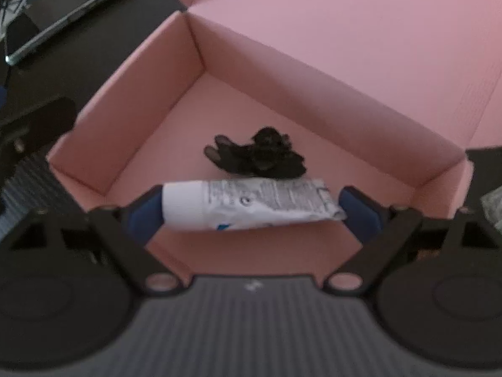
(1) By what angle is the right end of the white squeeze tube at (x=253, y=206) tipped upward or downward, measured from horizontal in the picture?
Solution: 4° up
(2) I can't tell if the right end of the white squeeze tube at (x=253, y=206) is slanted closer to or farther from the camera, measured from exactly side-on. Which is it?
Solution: farther
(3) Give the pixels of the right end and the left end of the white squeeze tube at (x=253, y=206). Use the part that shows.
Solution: (x=344, y=197) and (x=162, y=209)
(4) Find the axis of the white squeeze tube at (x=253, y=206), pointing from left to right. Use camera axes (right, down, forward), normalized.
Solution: x=0.99, y=-0.06, z=0.13
